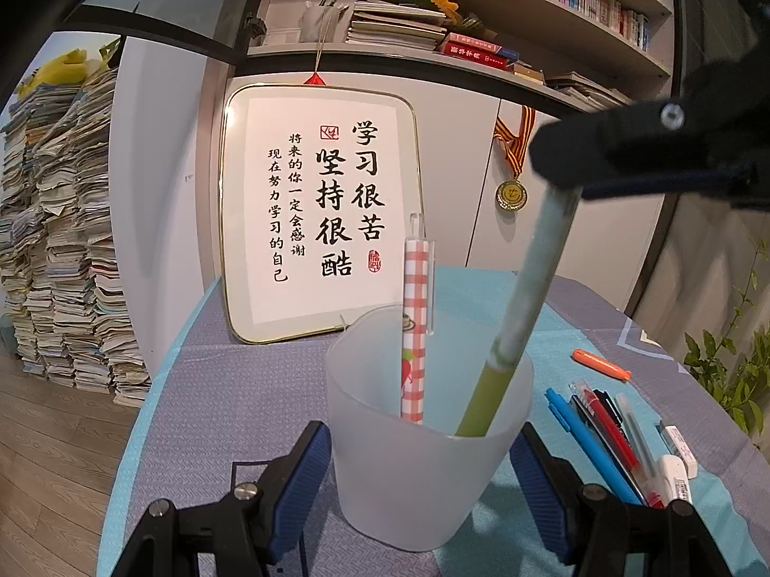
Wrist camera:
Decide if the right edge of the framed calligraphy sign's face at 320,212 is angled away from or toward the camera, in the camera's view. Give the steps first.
Normal (right, down, forward): x=0.42, y=-0.01, z=-0.91
Result: away from the camera
